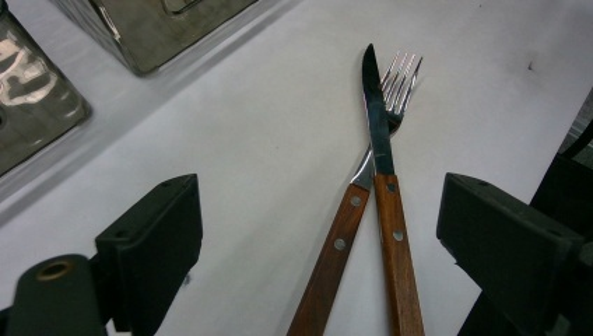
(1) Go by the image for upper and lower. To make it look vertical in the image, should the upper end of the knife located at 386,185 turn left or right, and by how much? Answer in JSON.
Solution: {"turn": "right", "degrees": 8}
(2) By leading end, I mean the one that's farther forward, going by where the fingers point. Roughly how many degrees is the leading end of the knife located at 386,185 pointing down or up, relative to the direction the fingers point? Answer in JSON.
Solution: {"direction": "up", "degrees": 47}
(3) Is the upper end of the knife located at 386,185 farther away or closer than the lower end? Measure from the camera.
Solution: farther away
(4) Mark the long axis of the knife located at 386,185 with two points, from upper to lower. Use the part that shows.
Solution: 367,46 and 406,335
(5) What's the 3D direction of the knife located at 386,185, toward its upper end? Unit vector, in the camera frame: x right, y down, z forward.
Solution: x=0.00, y=-0.90, z=0.43
